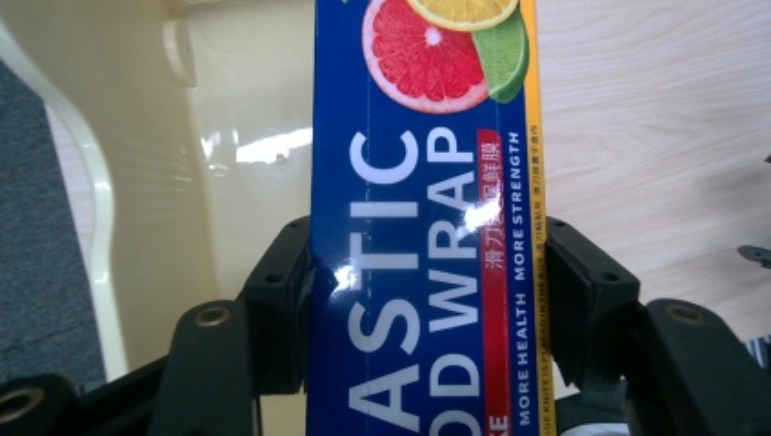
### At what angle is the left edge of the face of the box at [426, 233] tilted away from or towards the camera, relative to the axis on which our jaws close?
Towards the camera by 1°.

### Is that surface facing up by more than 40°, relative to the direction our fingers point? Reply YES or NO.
NO

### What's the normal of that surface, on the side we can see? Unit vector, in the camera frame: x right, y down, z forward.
x=0.02, y=-0.13, z=-0.99

